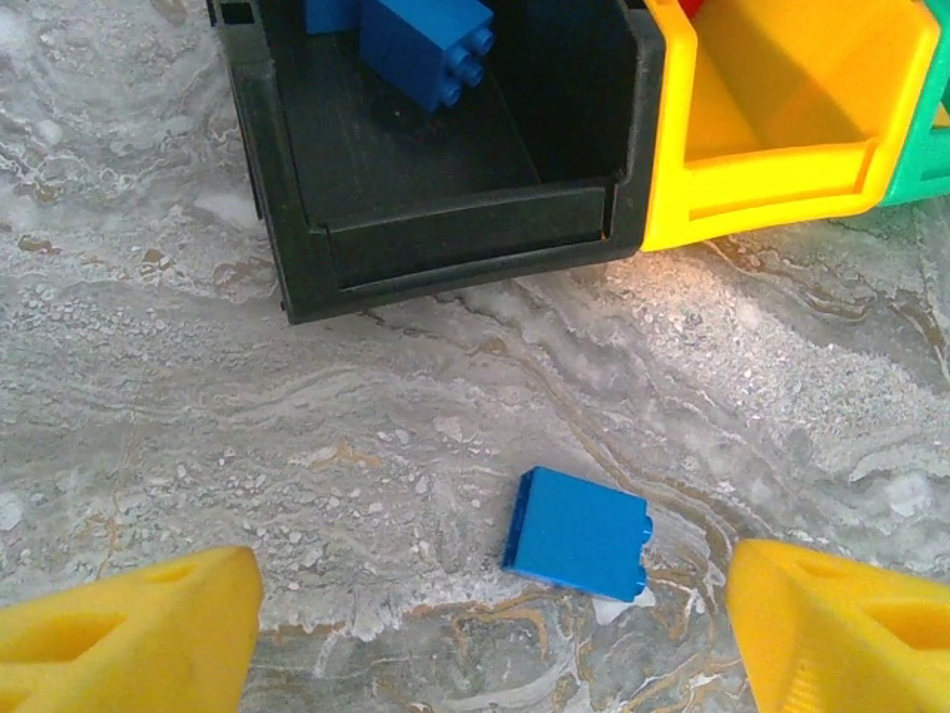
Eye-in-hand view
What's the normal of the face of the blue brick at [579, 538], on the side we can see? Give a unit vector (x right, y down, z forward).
(0.23, -0.35, -0.91)
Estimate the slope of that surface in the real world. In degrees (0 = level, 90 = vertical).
0 degrees
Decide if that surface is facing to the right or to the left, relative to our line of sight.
right
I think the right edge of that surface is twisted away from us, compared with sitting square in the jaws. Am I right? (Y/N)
Y
